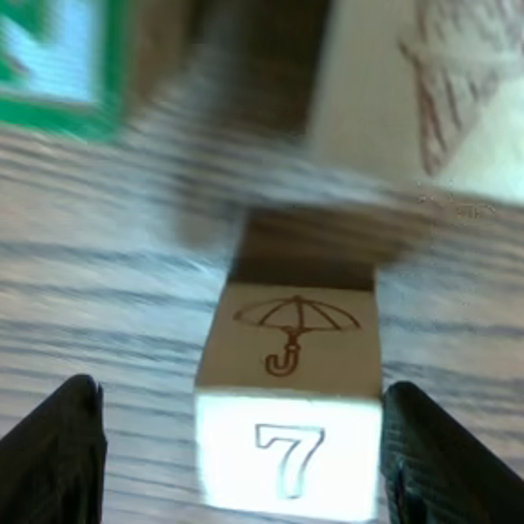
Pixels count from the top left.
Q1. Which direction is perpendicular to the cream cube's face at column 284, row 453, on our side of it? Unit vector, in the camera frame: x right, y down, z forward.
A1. x=-0.10, y=0.48, z=-0.87

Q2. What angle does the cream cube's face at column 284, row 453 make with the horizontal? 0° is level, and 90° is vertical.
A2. 4 degrees

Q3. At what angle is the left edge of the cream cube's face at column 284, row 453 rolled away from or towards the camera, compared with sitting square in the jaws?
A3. Away by 6 degrees

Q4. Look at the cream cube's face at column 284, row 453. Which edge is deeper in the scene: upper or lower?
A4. Lower

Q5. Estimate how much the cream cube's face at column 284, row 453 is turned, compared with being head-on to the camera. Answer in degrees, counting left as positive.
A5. 6

